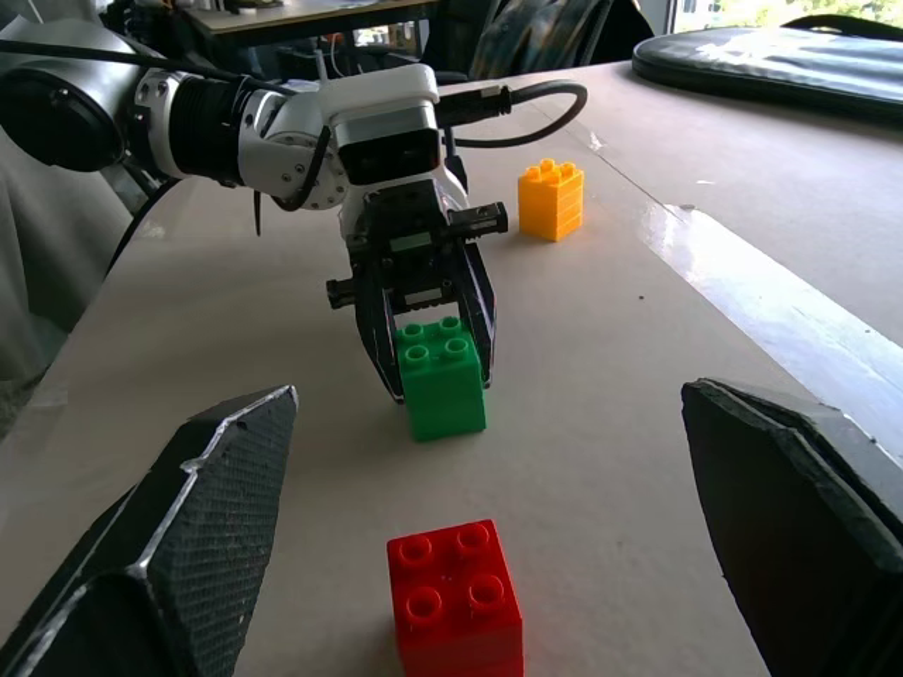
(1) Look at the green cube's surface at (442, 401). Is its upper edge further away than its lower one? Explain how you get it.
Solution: Normal (right, down, forward): (0.15, 0.53, -0.84)
Result: No.
